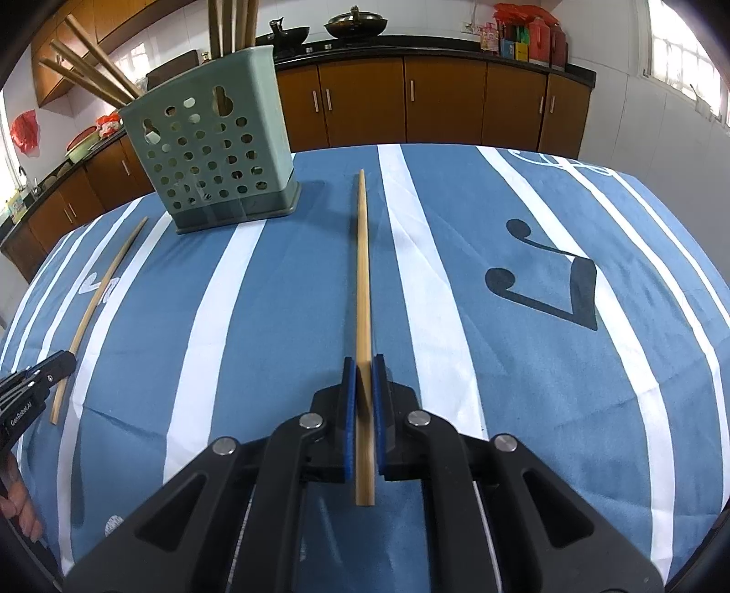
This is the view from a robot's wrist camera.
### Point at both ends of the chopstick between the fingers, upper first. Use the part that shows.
(x=361, y=169) and (x=366, y=506)

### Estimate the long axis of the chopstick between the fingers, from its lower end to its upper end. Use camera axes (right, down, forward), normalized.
(-0.01, -0.75, 0.66)

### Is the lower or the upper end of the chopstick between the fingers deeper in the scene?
Upper

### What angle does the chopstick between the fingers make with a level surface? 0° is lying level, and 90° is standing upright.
1°

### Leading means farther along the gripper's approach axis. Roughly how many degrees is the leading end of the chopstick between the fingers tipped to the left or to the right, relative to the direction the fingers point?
Left by 1°

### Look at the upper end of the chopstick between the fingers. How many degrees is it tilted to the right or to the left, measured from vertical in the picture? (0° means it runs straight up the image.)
Left by 1°

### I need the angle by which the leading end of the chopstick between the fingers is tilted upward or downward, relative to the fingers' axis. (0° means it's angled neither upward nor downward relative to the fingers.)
Up by 34°

